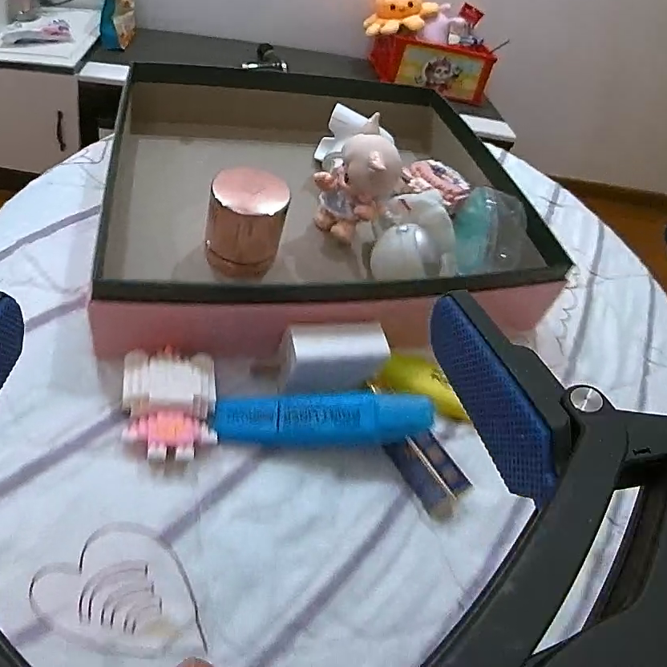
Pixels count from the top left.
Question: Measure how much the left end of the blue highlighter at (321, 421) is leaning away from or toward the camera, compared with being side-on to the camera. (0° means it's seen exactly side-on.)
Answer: 0 degrees

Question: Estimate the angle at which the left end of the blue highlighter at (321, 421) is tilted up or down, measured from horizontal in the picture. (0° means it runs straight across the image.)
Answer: 1 degree down

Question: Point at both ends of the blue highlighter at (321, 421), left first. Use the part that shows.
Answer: (209, 418) and (433, 414)

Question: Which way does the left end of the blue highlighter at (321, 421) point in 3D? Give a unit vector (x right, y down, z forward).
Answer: (-1.00, 0.02, -0.02)

